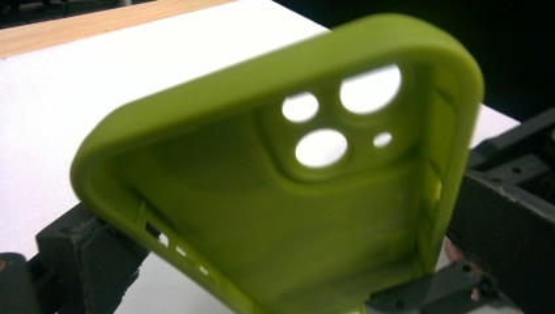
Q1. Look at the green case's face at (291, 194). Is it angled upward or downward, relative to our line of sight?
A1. Down

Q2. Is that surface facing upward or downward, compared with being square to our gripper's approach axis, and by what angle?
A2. Down by 20 deg

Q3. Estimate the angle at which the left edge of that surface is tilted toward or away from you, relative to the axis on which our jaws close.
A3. Toward by 6 deg

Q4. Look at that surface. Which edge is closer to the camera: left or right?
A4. Left

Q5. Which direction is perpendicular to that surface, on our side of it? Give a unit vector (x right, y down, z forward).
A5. x=0.11, y=0.61, z=-0.79

